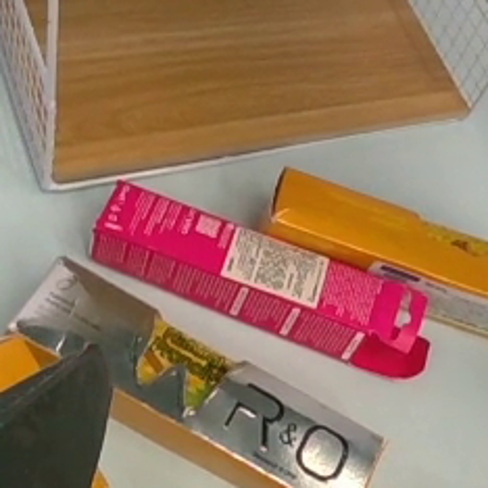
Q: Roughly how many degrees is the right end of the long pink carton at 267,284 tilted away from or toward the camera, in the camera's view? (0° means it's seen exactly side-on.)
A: Away by 4 degrees.
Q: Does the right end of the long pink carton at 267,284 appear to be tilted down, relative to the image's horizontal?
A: Yep.
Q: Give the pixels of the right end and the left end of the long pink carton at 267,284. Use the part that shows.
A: 431,348 and 98,217
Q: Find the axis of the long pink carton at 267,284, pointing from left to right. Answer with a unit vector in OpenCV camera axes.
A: x=0.93, y=0.37, z=0.03
